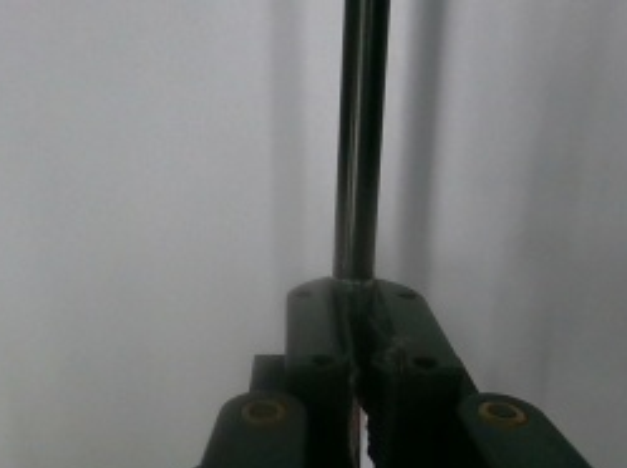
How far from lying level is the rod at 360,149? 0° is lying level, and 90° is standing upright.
6°

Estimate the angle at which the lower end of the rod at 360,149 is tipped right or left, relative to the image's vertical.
2° left

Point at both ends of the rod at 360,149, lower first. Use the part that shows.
356,280 and 365,0

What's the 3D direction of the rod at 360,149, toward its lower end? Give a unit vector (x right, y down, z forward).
x=-0.01, y=0.98, z=0.21

